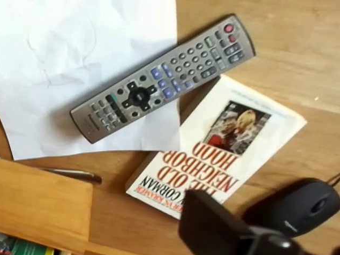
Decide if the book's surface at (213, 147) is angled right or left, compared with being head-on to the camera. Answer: right
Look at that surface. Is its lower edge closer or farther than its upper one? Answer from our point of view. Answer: farther
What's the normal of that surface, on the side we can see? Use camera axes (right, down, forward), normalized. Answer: [0.13, 0.45, -0.89]
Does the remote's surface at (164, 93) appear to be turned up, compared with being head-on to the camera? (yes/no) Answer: no
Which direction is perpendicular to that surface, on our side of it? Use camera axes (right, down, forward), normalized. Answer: [0.17, 0.39, -0.91]
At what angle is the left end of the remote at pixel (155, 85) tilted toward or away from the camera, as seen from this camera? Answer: away by 2 deg
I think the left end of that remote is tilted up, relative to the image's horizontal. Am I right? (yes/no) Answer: no
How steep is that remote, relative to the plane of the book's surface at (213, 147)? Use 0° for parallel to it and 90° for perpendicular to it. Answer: 4 deg
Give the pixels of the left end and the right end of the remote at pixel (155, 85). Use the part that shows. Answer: (79, 130) and (246, 31)
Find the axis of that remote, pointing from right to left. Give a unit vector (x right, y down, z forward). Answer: [-0.87, 0.49, 0.05]
